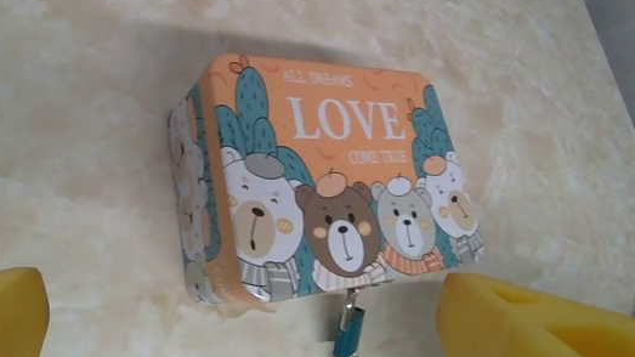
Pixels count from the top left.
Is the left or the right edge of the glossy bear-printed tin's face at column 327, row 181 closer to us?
left
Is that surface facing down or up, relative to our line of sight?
up
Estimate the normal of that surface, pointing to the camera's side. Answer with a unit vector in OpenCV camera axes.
[0.58, -0.27, -0.77]
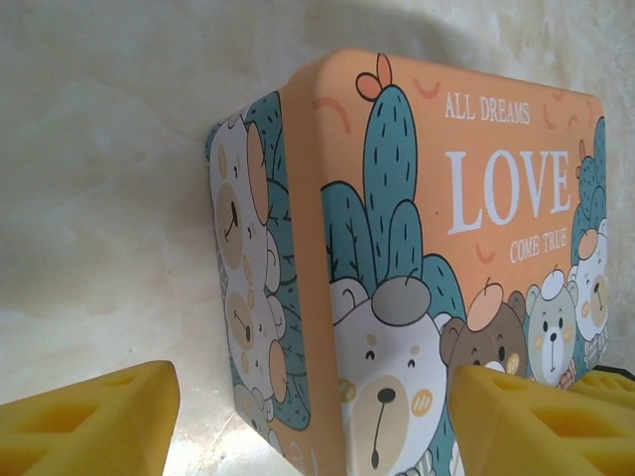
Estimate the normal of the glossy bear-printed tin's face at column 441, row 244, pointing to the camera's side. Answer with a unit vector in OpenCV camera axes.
[0.60, 0.03, -0.80]
